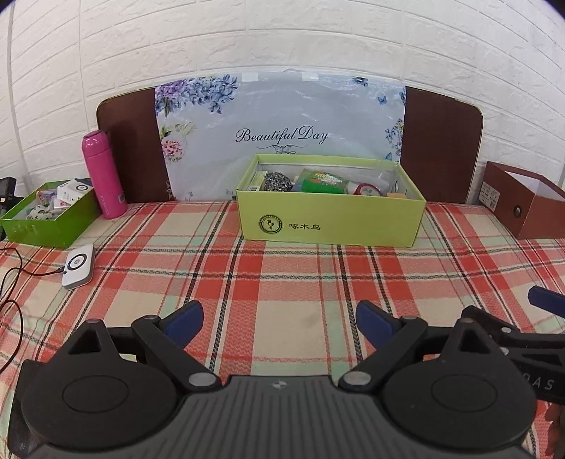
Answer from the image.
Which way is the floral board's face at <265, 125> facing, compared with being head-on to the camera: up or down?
down
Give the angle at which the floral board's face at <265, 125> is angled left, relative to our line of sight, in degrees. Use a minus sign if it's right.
4
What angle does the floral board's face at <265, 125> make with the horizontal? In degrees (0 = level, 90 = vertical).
88 degrees
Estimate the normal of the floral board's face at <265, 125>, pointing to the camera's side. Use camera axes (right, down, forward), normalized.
x=-0.01, y=0.54, z=-0.84
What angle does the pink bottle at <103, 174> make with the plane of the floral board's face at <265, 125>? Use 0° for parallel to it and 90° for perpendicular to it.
3 degrees
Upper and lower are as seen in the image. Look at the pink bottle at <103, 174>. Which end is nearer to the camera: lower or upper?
upper
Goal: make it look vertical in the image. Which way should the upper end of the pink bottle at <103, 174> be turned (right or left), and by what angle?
turn it right by 16 degrees
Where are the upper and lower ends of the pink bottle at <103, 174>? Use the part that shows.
<92, 131> and <117, 216>
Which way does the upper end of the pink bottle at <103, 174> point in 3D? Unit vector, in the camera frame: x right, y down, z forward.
x=0.01, y=-0.81, z=-0.58
